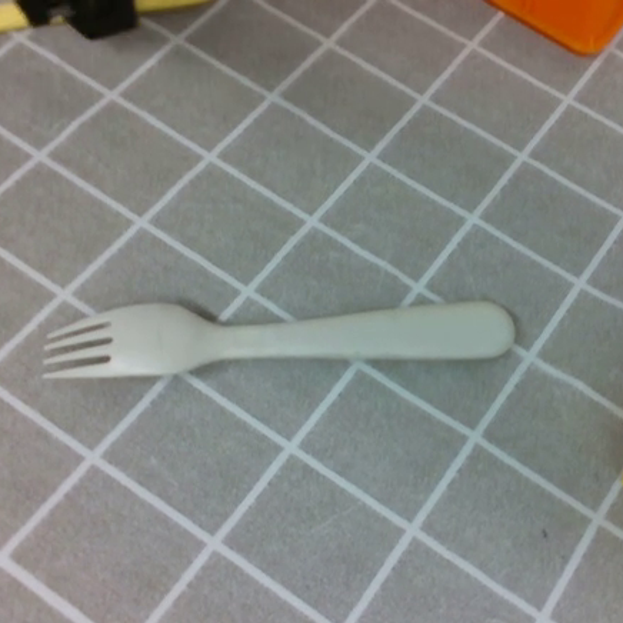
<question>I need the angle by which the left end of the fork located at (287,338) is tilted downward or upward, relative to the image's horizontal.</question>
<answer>2 deg downward</answer>
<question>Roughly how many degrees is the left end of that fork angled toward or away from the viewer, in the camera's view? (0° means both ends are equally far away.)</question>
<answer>5 deg toward the viewer</answer>
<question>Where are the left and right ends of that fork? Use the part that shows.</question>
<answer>(42,346) and (513,331)</answer>
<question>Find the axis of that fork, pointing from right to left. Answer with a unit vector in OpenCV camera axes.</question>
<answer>x=-0.99, y=0.03, z=-0.11</answer>
